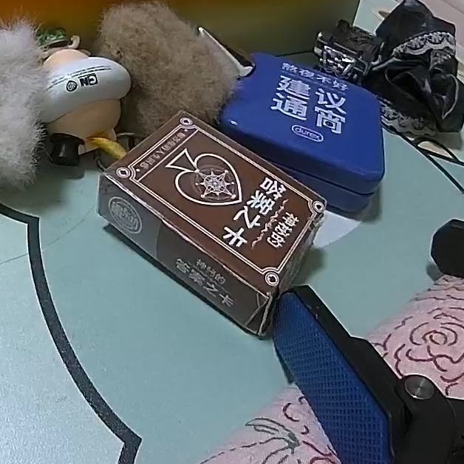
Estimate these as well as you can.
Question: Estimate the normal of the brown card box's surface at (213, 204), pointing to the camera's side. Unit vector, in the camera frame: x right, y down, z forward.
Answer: [0.23, -0.52, -0.82]

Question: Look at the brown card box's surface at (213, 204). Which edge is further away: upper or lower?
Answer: the upper edge

